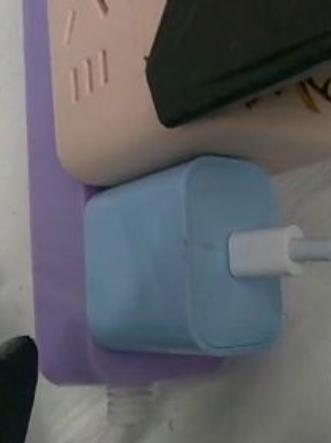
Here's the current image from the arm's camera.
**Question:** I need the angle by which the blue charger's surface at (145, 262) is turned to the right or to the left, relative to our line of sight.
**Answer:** 55° to the left

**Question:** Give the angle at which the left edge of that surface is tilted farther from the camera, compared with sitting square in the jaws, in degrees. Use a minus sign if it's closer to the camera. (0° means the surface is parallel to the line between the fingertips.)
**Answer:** 48

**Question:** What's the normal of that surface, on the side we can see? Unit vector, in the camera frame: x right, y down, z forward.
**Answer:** [-0.80, -0.03, -0.60]

